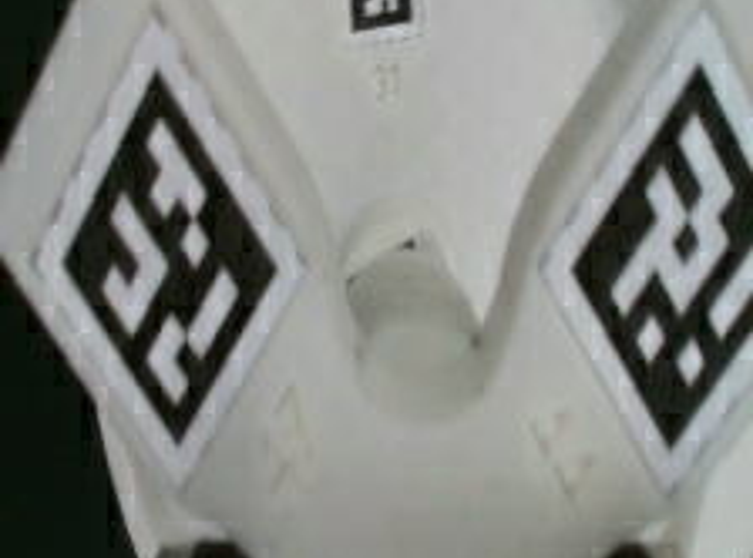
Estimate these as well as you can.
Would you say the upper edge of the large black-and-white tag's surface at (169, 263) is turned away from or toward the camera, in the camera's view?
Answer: Toward
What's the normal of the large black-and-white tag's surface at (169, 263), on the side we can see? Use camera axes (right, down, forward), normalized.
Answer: [0.01, 0.30, -0.95]
